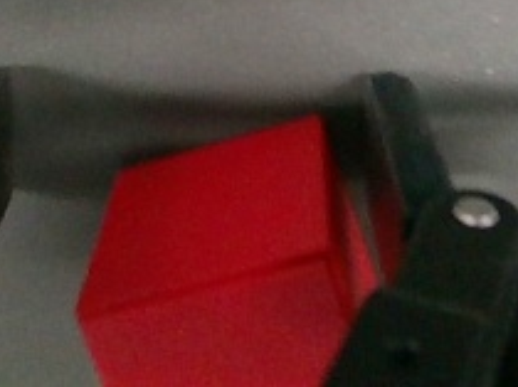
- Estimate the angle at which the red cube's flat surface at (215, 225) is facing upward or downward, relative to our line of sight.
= 56° up
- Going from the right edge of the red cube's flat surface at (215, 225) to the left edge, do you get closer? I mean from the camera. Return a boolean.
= False
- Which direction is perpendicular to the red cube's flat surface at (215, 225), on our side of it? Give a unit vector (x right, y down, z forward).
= [-0.26, -0.81, -0.52]
